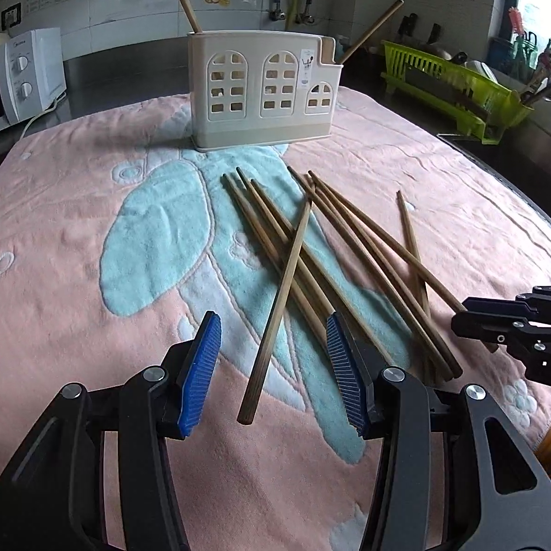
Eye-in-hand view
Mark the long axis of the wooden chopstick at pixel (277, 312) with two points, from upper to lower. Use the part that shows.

(310, 198) and (242, 424)

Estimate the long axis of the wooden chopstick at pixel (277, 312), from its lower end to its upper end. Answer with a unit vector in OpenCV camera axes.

(0.23, -0.69, 0.69)

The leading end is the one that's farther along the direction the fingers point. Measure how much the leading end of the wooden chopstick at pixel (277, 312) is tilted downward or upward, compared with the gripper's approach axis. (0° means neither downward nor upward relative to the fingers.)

24 degrees upward

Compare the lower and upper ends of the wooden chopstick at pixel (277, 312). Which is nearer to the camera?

the lower end

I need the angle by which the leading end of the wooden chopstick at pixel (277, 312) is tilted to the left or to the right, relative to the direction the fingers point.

15 degrees to the right

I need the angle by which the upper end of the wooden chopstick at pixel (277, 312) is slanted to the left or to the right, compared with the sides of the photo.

17 degrees to the right

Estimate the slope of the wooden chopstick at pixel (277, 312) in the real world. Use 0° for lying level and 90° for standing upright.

4 degrees

